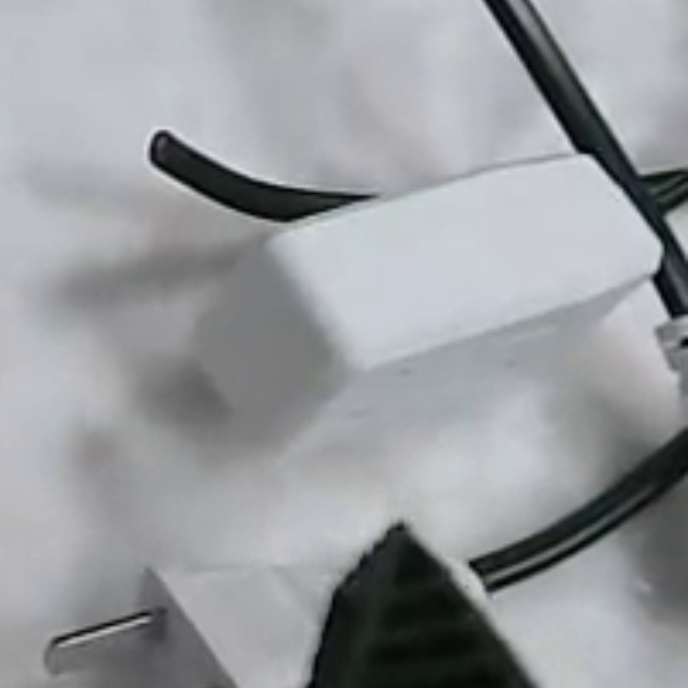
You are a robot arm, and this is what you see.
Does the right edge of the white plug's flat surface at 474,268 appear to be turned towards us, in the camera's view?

Nope

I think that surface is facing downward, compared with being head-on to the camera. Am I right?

Nope

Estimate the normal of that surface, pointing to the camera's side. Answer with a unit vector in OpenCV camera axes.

(0.46, -0.43, -0.77)

